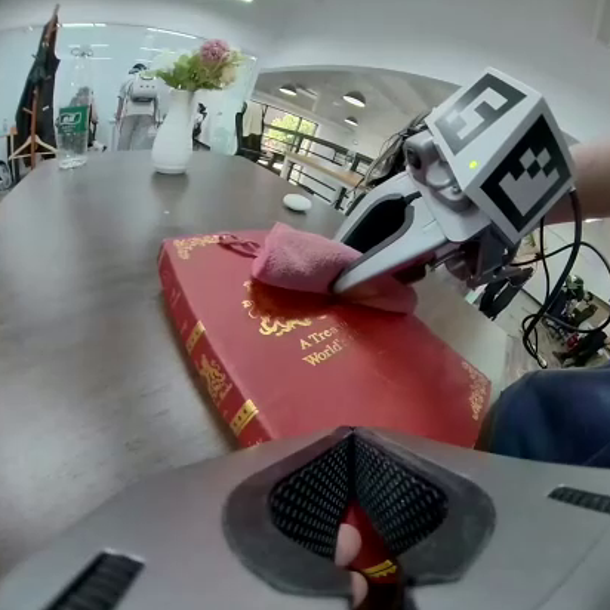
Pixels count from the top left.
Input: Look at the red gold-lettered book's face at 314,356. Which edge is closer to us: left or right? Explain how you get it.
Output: Normal (right, down, forward): (0.24, -0.75, -0.62)
Result: Left.
